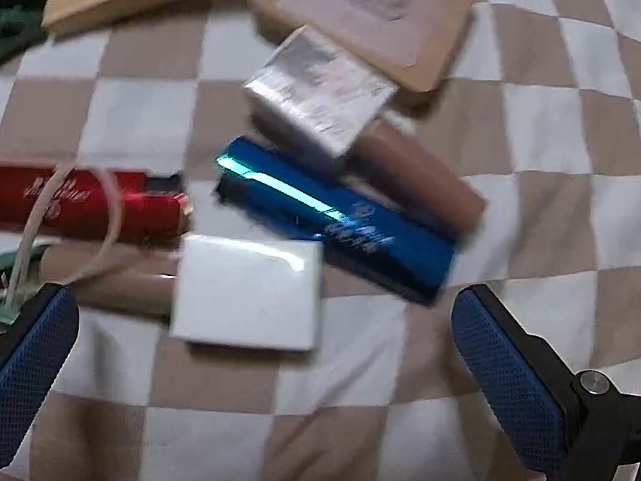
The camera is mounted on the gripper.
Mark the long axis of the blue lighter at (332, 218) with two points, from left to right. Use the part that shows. (217, 158) and (447, 277)
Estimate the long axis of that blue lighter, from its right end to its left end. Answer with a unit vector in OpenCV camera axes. x=-0.88, y=-0.47, z=0.01
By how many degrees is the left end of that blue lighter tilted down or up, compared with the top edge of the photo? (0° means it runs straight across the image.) Up by 27°.
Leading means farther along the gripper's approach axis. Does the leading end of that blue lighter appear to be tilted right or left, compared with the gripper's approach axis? Left.
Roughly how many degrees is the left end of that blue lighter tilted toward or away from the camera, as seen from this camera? 0°.
